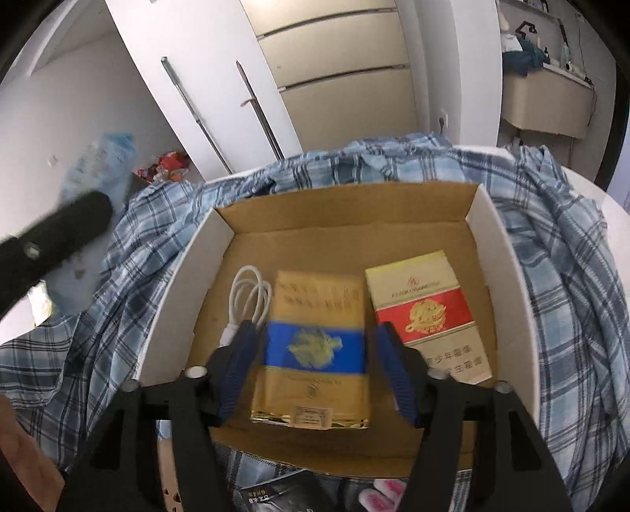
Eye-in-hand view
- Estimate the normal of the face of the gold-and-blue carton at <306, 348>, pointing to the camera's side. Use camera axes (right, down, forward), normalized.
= (0.04, -0.57, -0.82)
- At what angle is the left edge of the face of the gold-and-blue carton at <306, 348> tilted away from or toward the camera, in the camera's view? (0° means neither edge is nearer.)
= 0°.
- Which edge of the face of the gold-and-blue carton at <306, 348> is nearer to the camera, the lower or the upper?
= Lower.
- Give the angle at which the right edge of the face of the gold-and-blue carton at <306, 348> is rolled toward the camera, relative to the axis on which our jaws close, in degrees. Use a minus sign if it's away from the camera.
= -2
